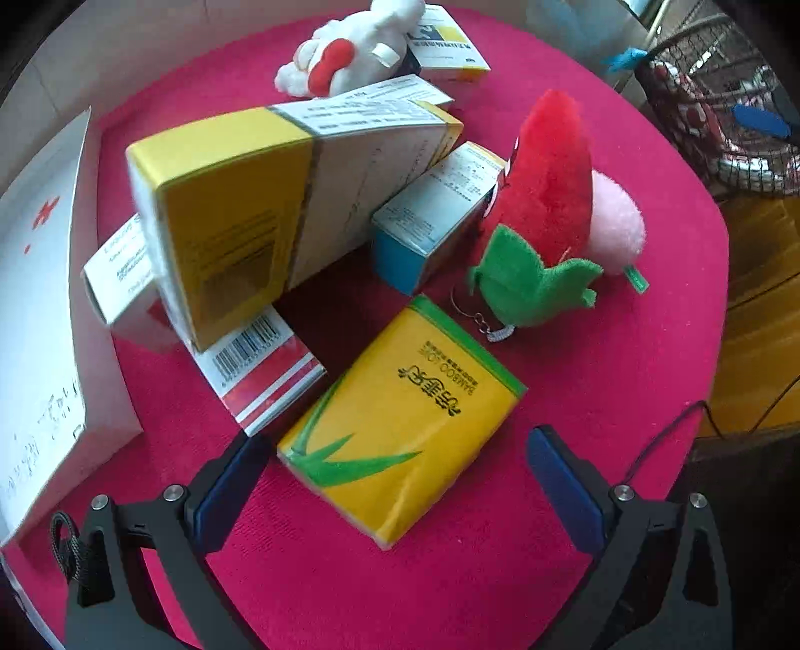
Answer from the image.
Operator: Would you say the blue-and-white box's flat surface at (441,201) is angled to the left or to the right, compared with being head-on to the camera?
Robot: right
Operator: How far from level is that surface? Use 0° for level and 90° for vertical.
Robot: 1 deg
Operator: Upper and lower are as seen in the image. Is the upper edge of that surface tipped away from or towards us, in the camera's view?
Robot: away
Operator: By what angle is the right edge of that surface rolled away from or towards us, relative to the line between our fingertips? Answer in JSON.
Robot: {"direction": "away", "degrees": 7}
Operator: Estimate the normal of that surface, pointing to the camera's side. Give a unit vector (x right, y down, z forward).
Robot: [0.15, -0.29, -0.94]
